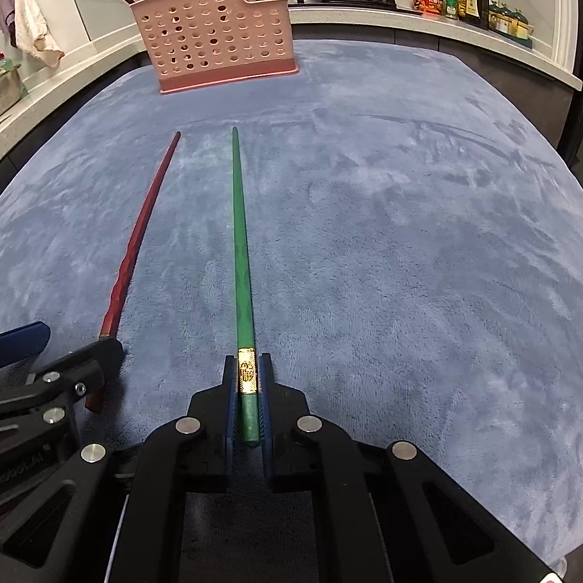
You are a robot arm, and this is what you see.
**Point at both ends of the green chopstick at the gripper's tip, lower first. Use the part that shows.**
(251, 446) and (235, 127)

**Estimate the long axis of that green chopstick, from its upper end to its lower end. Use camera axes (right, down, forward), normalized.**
[0.13, 0.83, -0.55]

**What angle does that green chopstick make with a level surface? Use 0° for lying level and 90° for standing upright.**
1°

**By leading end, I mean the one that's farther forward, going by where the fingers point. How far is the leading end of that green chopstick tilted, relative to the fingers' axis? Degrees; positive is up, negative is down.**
41

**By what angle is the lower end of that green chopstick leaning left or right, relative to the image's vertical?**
right by 3°

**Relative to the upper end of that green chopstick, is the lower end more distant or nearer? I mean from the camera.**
nearer

